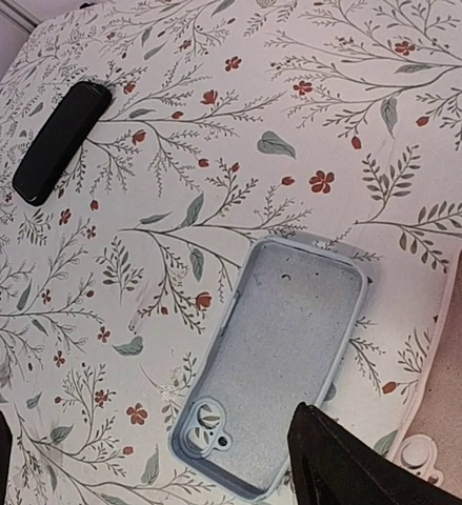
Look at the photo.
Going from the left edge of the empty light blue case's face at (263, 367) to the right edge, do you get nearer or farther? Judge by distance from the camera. Nearer
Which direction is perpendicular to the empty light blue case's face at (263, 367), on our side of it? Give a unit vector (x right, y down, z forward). [-0.38, -0.27, -0.89]
